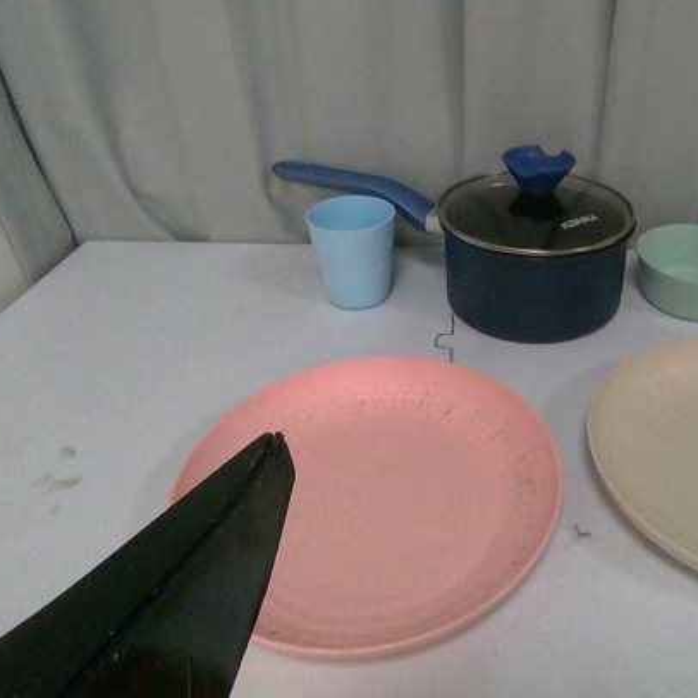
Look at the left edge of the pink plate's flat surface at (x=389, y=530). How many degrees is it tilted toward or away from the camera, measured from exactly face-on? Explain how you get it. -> Normal (right, down, forward): (-0.11, -0.82, -0.56)
Result: Away by 7 deg.
